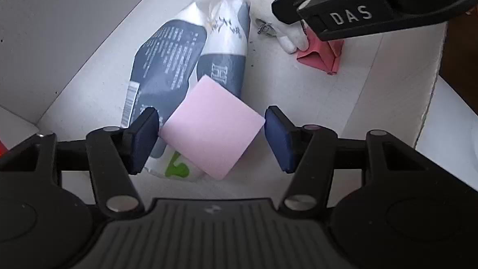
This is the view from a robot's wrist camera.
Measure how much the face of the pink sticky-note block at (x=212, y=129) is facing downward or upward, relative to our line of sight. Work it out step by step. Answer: Normal (right, down, forward): [0.08, -0.18, -0.98]
Result: Up by 11°
